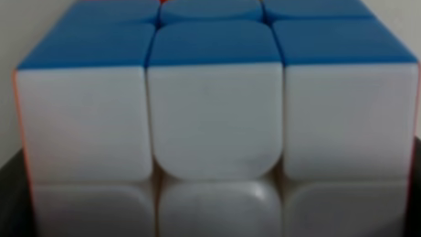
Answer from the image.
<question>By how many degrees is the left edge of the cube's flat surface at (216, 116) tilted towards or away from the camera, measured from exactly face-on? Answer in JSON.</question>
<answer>{"direction": "none", "degrees": 0}</answer>
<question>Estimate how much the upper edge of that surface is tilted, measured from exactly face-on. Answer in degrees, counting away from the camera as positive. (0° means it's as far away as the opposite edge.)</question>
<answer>-28</answer>
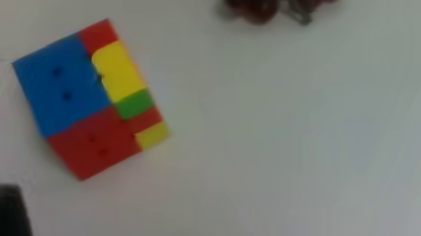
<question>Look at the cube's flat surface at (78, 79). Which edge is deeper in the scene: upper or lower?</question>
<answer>The upper edge</answer>
